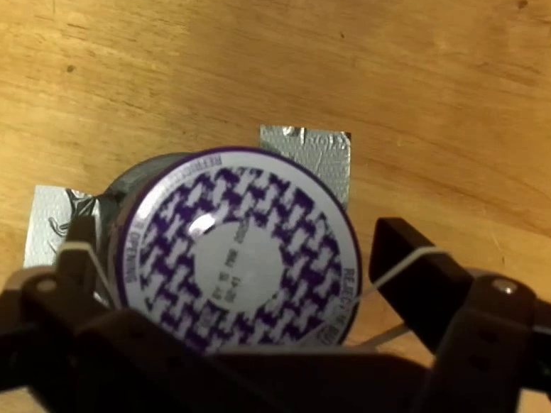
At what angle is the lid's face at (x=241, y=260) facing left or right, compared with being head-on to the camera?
right by 14 degrees
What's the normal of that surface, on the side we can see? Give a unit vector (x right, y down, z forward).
(0.30, 0.00, -0.95)
